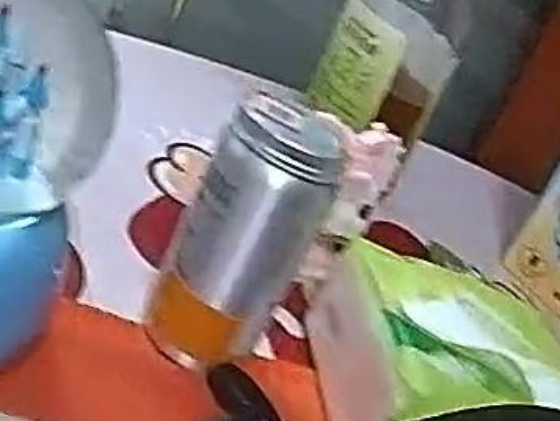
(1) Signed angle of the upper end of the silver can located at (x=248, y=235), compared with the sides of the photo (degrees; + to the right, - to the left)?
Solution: 26
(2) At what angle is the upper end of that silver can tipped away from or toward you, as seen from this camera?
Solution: 22 degrees toward
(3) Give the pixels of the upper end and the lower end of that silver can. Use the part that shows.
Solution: (x=308, y=105) and (x=181, y=362)
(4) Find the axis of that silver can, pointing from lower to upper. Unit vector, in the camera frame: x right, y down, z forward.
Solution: x=0.46, y=-0.82, z=-0.33
